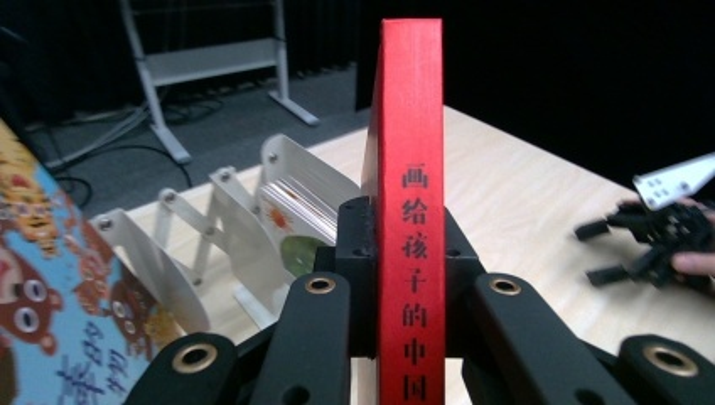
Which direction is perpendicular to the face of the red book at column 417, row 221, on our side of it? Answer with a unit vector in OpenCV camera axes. (0.01, -0.11, -0.99)
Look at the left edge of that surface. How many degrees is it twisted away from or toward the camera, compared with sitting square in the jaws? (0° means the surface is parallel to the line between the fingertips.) 0 degrees
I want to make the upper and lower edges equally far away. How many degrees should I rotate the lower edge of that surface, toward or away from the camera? Turn it 4 degrees away from the camera
